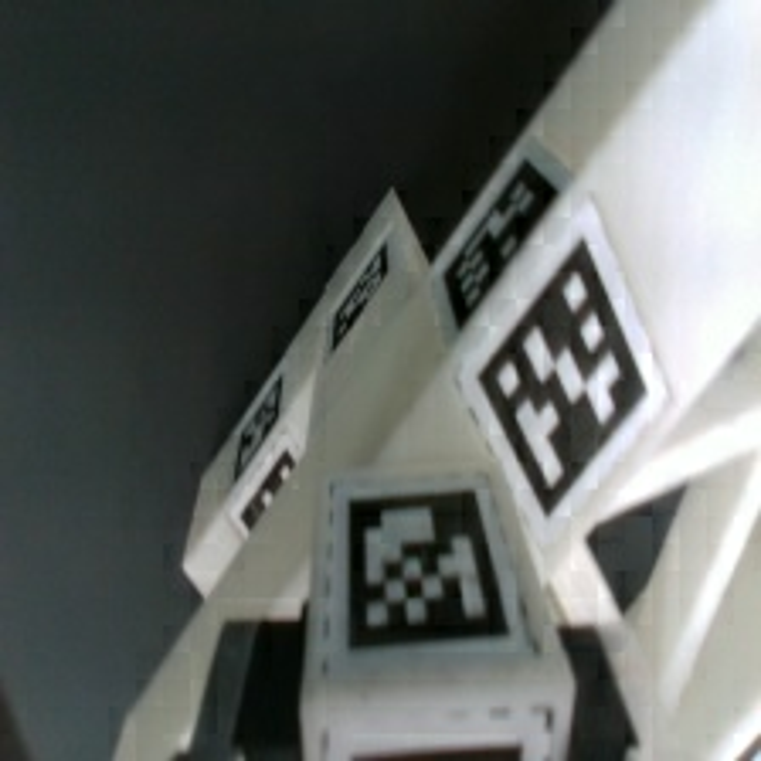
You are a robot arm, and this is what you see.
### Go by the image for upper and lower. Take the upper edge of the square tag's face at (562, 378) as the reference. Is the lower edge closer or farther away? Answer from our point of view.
Farther away.

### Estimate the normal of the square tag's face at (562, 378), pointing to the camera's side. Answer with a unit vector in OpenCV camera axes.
x=0.01, y=0.38, z=-0.92

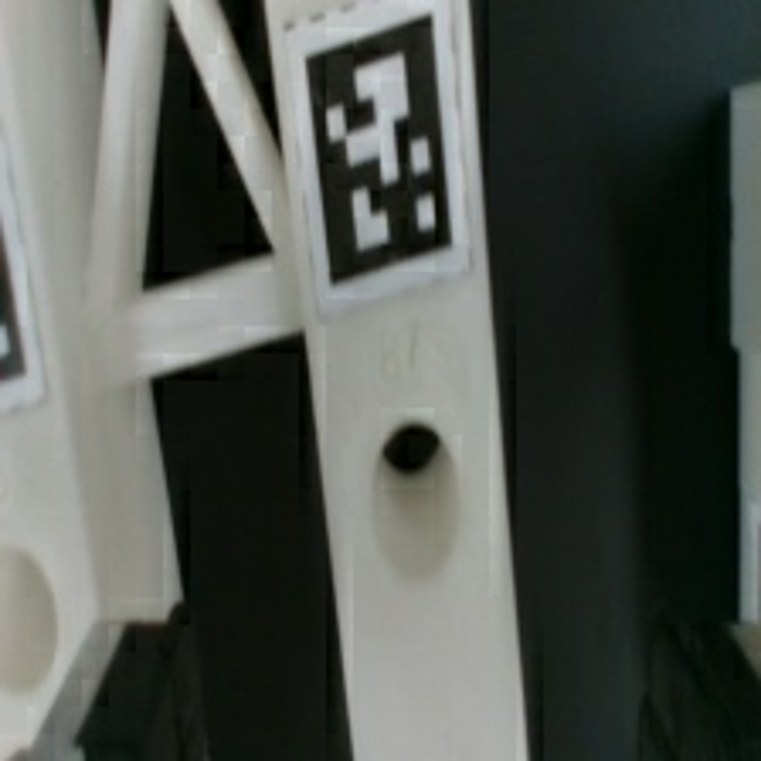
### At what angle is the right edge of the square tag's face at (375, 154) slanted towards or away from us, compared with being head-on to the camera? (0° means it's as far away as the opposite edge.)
Towards by 1 degree.

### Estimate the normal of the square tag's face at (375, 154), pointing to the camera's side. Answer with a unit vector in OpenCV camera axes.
x=-0.01, y=0.21, z=-0.98

